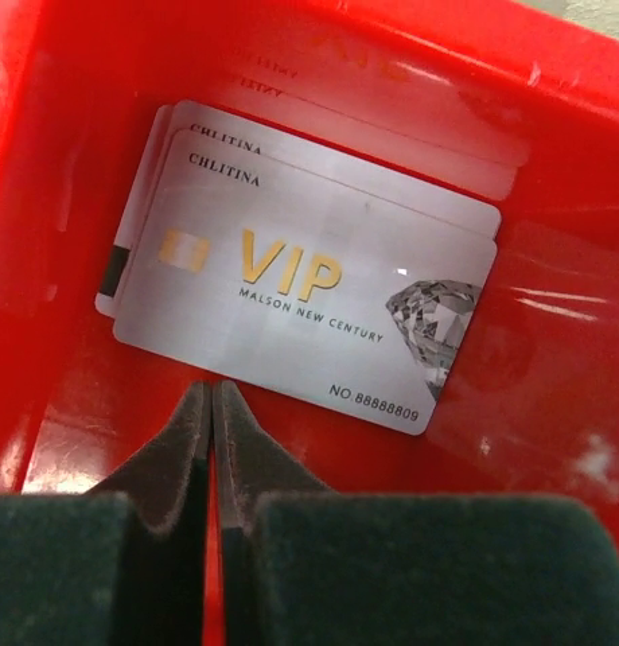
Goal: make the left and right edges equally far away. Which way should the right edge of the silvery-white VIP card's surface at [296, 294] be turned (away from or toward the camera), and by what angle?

Turn it 9° toward the camera

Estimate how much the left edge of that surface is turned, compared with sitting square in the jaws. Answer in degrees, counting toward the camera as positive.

2

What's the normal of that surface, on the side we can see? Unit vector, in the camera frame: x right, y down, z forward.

[0.18, 0.17, -0.97]

